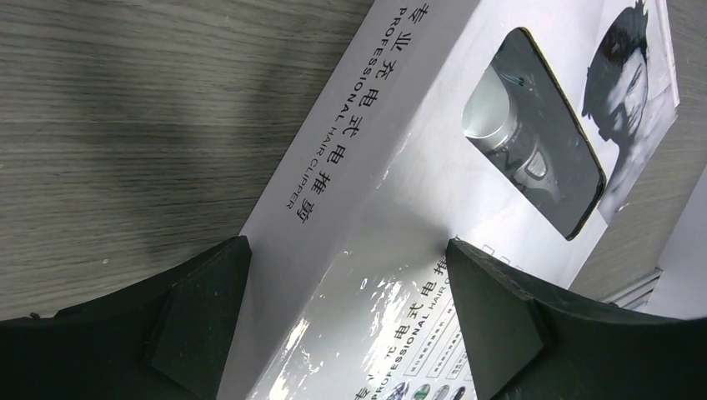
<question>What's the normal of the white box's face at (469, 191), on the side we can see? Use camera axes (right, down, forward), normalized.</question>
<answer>(0.53, 0.32, -0.78)</answer>
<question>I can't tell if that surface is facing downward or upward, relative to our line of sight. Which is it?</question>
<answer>downward</answer>
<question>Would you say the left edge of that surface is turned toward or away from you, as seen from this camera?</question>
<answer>toward me</answer>
